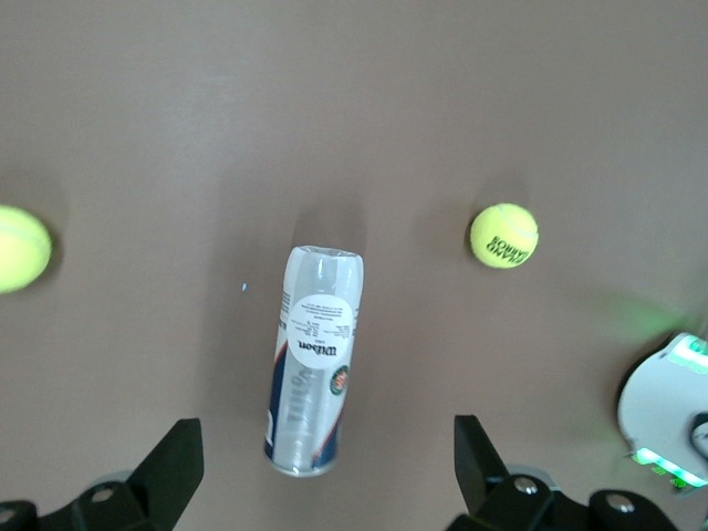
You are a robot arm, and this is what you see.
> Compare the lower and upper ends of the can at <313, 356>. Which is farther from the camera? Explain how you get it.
Ends: lower <298, 476>; upper <327, 247>
Axis, upper to lower (right, down, forward): x=-0.13, y=0.98, z=0.13
Result: The lower end.
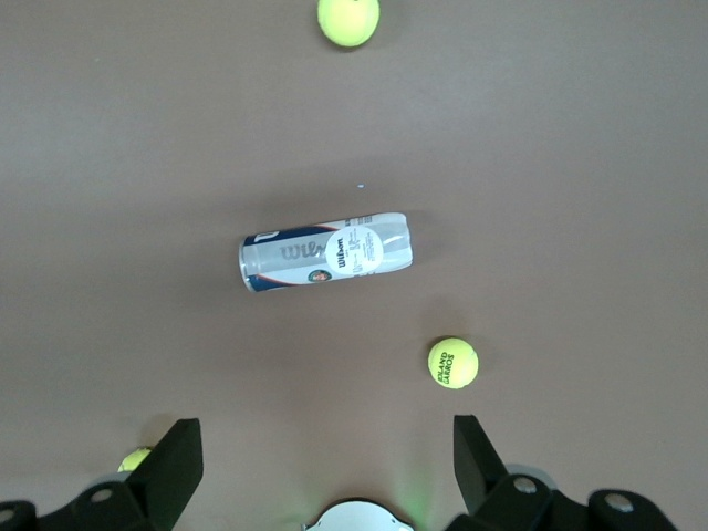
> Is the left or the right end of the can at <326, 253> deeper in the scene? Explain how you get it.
Ends: right <410, 240>; left <240, 266>
Axis, left to right (right, down, forward): x=0.99, y=-0.15, z=-0.08
Result: The left end.
